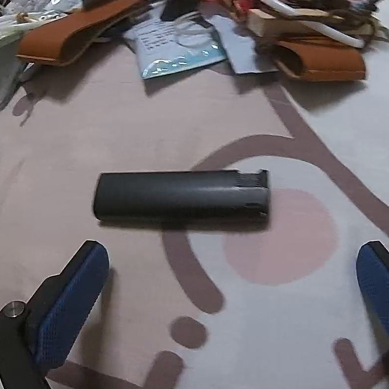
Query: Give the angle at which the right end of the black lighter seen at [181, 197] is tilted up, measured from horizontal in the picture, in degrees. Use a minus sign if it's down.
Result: 1
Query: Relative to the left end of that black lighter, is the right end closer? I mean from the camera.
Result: Yes.
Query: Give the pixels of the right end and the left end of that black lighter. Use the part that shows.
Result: [269, 194] and [93, 196]
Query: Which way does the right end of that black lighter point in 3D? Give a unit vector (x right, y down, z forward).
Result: (0.98, -0.02, -0.20)
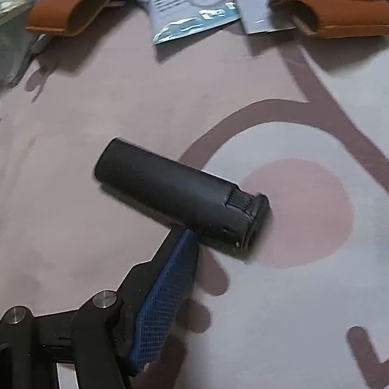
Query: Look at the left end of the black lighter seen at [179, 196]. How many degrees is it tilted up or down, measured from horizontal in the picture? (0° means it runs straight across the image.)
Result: Up by 25°.
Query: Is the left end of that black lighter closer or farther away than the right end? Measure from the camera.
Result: Farther away.
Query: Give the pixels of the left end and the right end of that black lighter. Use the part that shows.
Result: [99, 155] and [261, 232]
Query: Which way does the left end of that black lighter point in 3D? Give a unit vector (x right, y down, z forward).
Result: (-0.81, -0.35, 0.46)
